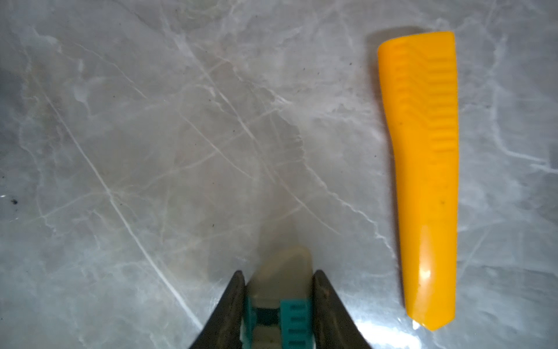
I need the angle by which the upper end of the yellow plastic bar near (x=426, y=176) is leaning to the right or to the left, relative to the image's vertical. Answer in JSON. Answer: {"direction": "left", "degrees": 2}
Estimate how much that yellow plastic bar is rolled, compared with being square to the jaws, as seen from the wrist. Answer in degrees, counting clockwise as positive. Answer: -4
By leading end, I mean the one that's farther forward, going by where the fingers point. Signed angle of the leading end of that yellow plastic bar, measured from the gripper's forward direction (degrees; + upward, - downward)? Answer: 65
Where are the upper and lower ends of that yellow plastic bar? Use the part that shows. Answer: (x=420, y=28) and (x=432, y=330)
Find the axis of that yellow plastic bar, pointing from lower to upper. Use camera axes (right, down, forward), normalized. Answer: (-0.07, -1.00, -0.05)
